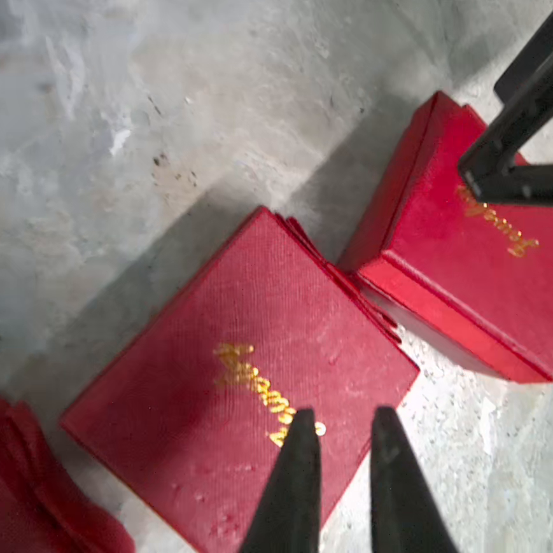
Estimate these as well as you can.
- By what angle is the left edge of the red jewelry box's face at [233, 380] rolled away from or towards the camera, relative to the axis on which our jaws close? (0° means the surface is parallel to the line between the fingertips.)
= towards by 20 degrees
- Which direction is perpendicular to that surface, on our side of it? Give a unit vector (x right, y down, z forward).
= (0.19, -0.01, -0.98)
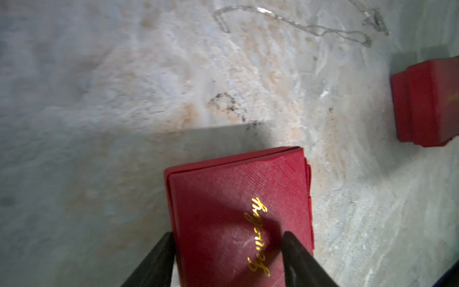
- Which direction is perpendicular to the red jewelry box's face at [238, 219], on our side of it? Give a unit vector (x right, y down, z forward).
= (0.35, -0.03, -0.94)
